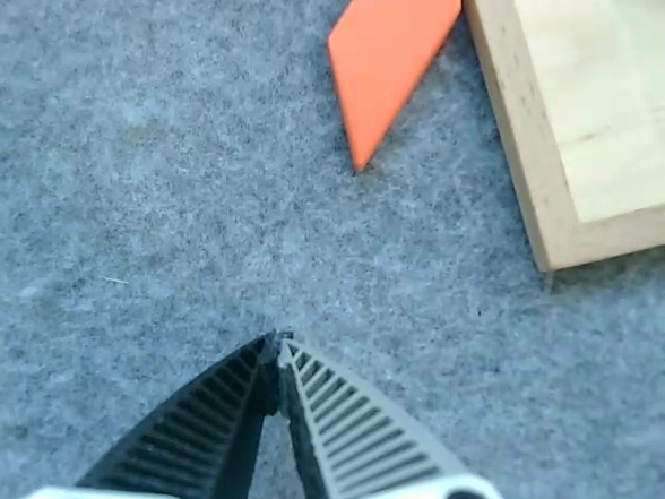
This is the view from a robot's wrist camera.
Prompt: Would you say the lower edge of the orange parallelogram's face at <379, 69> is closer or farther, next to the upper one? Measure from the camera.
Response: closer

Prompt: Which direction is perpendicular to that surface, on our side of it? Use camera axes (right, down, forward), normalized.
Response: x=-0.03, y=-0.12, z=-0.99

